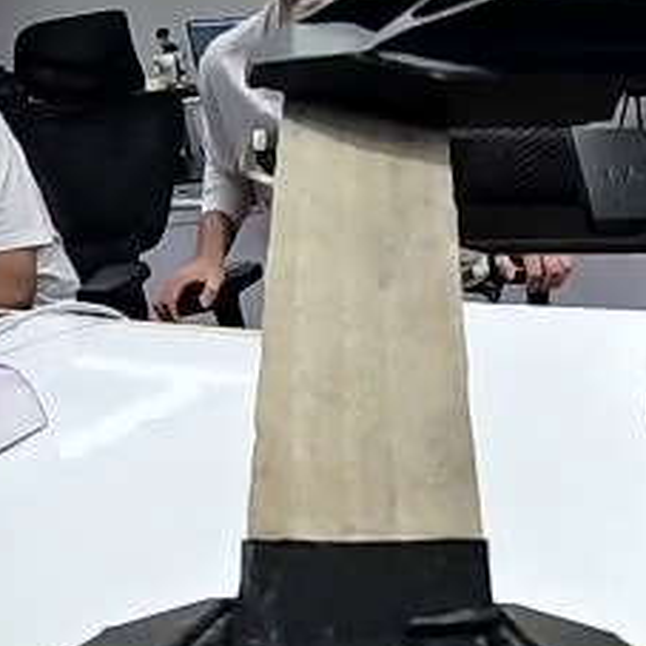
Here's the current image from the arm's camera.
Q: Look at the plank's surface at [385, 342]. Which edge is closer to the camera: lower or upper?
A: lower
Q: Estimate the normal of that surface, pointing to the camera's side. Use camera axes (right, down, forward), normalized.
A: x=0.04, y=-0.72, z=-0.70
